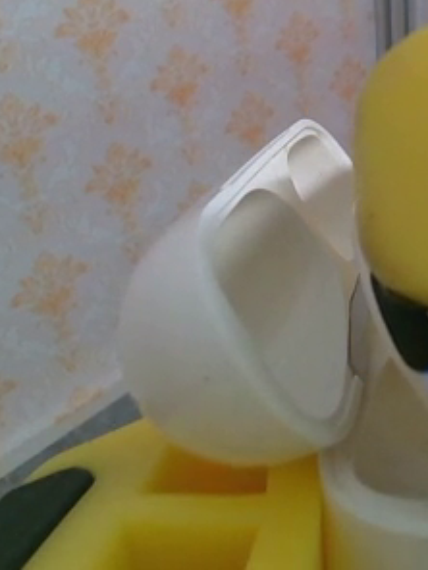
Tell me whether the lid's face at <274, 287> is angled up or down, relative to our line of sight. Up.
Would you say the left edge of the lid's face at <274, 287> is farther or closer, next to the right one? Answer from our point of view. Closer.
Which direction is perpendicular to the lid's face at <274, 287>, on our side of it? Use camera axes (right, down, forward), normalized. (0.68, -0.54, -0.49)
